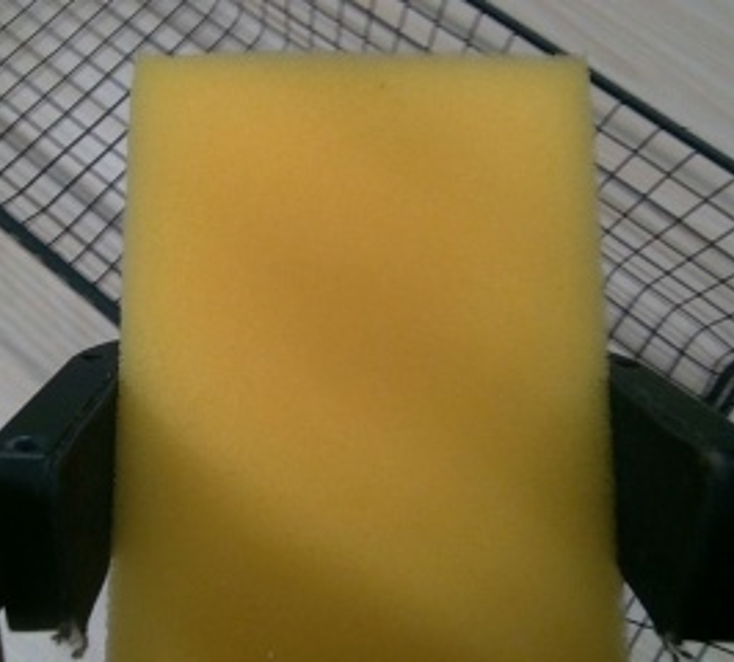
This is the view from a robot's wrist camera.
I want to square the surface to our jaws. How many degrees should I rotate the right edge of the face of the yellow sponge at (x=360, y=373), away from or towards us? 0 degrees
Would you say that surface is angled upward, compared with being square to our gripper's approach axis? yes
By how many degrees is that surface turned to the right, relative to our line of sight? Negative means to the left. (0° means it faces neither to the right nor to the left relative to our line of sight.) 7
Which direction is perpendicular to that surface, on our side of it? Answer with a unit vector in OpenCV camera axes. [0.14, -0.09, -0.99]
